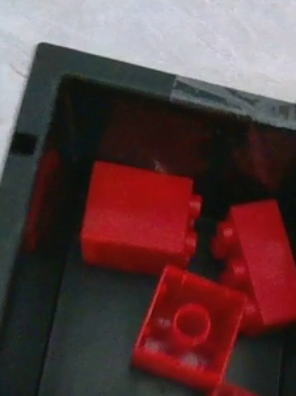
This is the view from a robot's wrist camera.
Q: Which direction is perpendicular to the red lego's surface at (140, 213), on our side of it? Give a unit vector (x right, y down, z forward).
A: [0.08, -0.39, -0.92]
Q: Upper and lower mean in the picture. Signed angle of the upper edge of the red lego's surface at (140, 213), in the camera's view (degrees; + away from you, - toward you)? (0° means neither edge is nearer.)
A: 21
